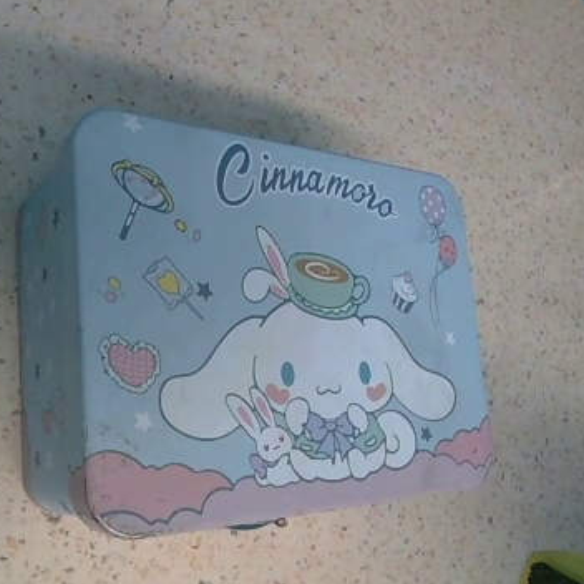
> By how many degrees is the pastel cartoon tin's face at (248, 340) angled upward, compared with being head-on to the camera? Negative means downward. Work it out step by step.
Normal (right, down, forward): [0.62, -0.21, -0.76]
Result: 10
